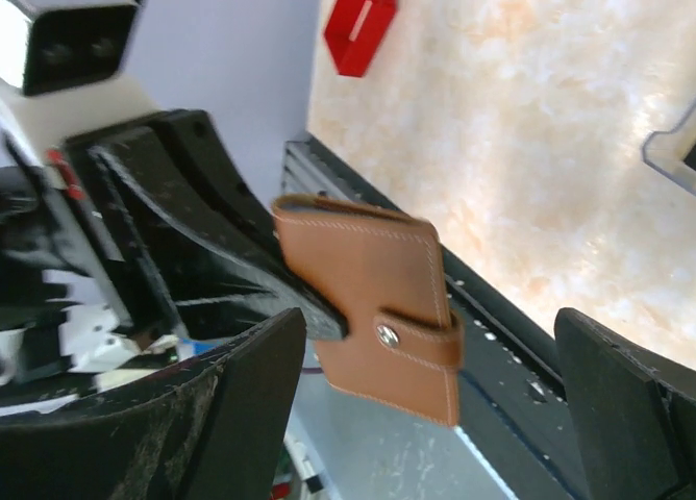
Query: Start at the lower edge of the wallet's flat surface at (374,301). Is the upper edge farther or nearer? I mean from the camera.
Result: Nearer
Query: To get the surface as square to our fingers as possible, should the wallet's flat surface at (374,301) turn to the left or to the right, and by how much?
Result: Turn it 28° right
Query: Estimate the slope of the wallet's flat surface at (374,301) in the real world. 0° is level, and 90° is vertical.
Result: 30°
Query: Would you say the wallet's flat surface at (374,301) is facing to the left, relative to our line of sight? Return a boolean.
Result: True
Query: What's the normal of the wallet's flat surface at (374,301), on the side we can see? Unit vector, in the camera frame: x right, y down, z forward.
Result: x=-0.59, y=0.48, z=-0.65
